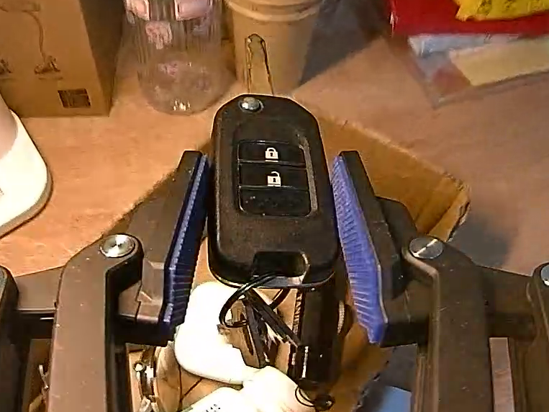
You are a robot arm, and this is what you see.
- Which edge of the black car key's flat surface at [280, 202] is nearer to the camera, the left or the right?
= Left
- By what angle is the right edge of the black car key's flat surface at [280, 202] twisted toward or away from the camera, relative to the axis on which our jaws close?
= 6° away
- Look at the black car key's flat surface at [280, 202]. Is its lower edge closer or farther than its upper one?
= Closer
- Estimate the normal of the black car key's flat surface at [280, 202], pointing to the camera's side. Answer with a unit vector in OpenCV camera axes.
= [0.12, -0.54, -0.83]
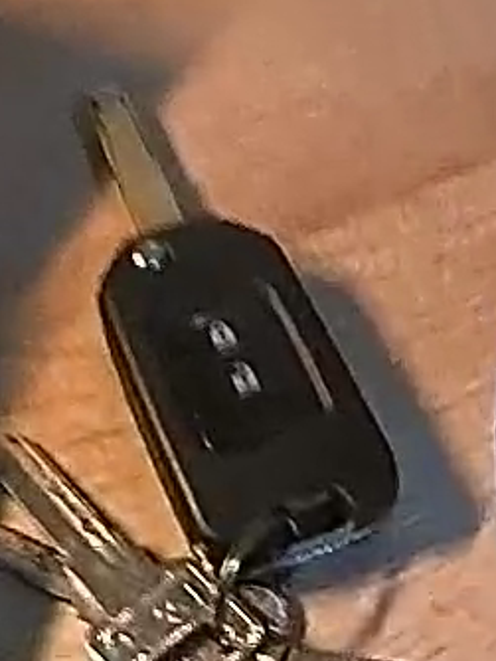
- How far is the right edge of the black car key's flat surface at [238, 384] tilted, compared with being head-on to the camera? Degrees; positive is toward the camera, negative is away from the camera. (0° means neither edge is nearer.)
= 1
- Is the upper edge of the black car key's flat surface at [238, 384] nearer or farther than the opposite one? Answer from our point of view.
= Farther
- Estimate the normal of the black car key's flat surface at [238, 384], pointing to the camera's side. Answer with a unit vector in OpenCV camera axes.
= [-0.02, -0.58, -0.81]
